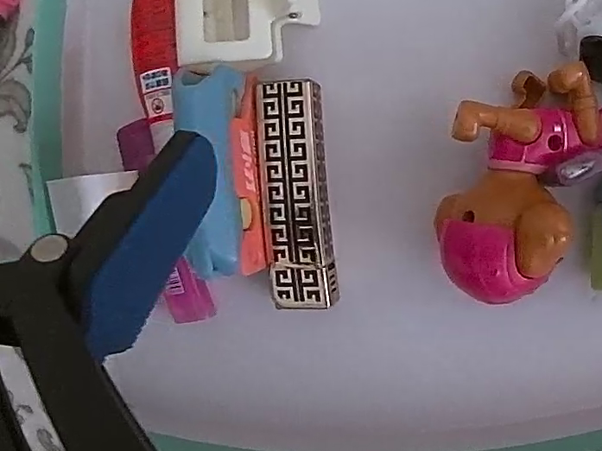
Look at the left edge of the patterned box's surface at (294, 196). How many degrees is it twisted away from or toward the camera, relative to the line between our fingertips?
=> 4° toward
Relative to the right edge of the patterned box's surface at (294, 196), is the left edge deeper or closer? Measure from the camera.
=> deeper
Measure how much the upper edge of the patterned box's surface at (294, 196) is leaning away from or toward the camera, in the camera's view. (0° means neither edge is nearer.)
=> 4° toward
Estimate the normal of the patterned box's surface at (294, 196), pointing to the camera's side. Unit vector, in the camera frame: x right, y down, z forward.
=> (-0.16, 0.12, -0.98)
